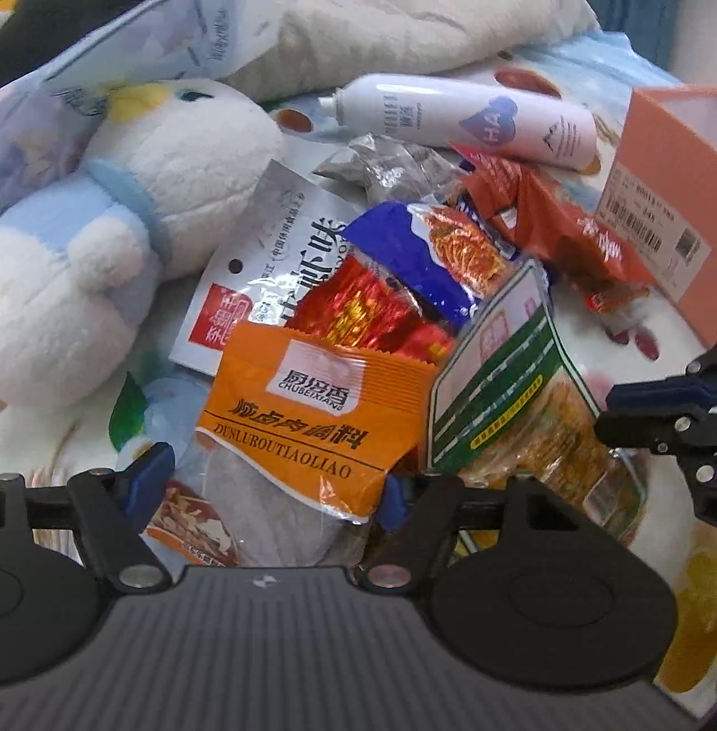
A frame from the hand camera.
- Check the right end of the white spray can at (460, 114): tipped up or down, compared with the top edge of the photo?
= Down
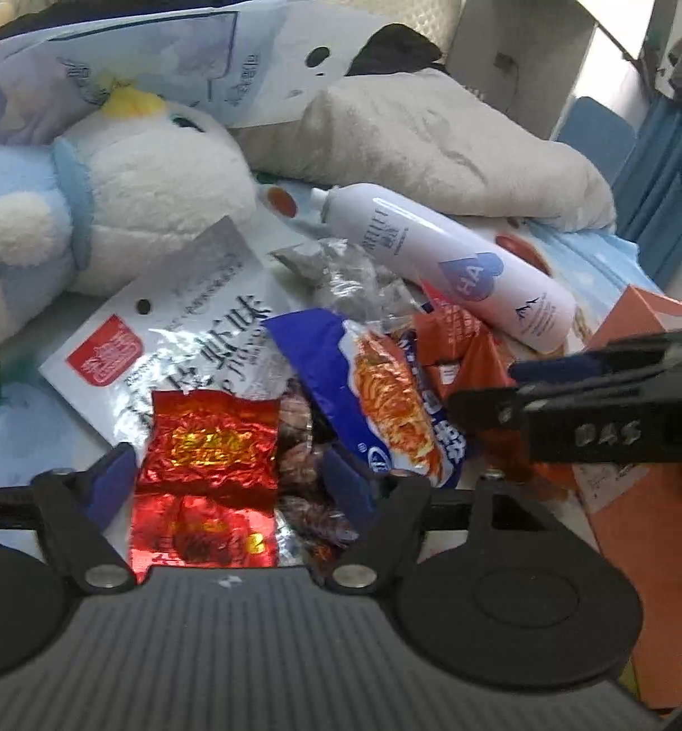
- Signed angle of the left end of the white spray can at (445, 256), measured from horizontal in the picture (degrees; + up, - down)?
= 29
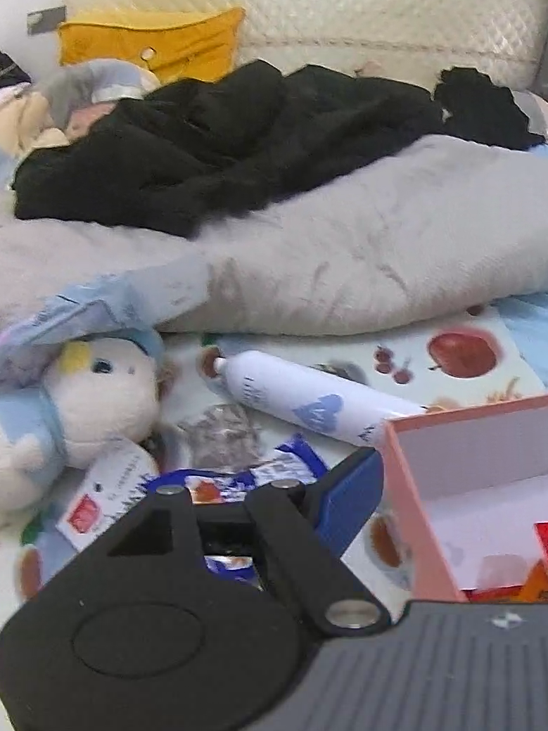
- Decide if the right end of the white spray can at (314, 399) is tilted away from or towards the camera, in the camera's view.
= Towards the camera
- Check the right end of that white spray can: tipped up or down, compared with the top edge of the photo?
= Down
